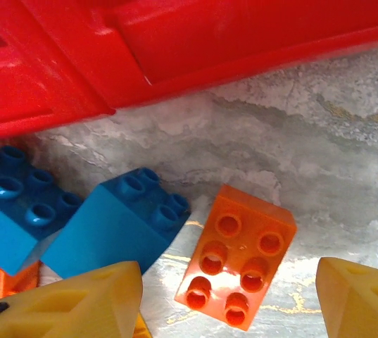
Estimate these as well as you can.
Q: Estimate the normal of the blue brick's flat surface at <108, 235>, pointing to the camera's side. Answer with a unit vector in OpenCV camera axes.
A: [-0.19, 0.16, -0.97]
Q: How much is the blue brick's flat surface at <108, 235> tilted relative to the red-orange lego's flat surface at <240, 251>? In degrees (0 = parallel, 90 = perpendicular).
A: 3°
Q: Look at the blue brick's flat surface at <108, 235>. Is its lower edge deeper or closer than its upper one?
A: Deeper
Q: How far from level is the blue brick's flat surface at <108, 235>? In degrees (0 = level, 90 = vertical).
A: 2°
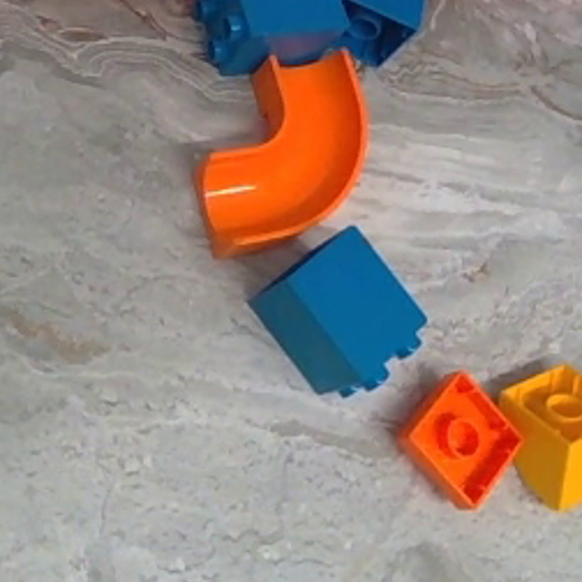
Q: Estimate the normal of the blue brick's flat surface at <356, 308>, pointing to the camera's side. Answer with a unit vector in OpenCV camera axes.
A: [0.35, -0.20, -0.92]
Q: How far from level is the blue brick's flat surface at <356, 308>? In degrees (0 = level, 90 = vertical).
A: 4°
